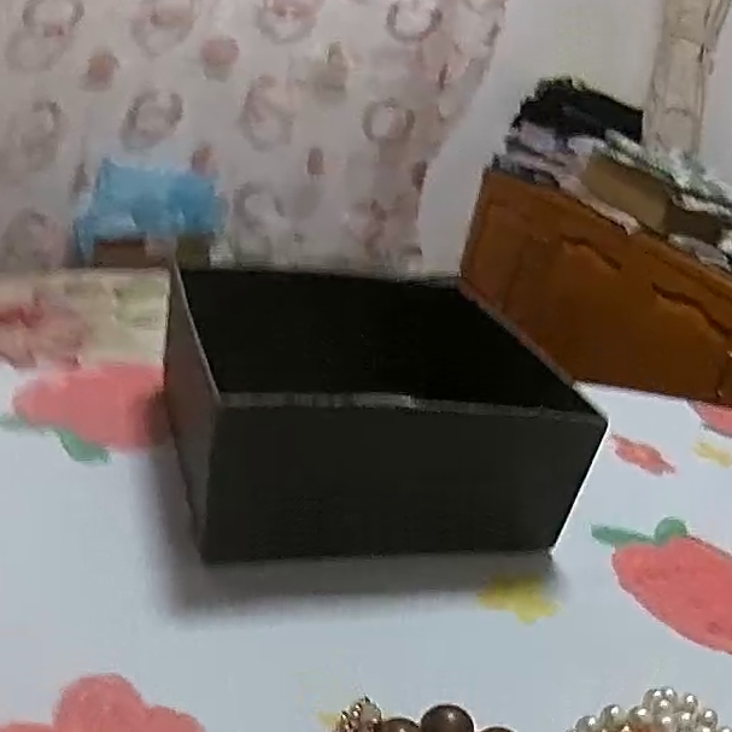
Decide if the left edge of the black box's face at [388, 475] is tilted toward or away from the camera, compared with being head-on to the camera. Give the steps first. Normal (right, down, forward): (0.30, 0.44, -0.84)
Result: Toward the camera.
